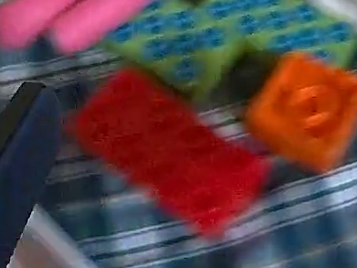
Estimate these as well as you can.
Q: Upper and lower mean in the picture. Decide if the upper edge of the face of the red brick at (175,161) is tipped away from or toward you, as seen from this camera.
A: Away.
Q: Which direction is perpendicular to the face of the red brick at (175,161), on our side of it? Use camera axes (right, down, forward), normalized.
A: [-0.07, -0.38, -0.92]
